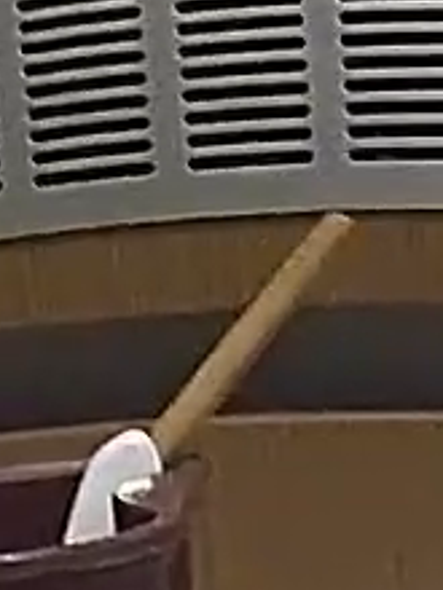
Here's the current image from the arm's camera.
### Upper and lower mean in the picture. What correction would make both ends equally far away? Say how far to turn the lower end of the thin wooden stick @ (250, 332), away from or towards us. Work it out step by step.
Ends: lower (157, 455); upper (347, 213)
Axis, upper to lower (right, down, forward): [-0.54, 0.77, -0.34]
Result: turn it 19 degrees away from us

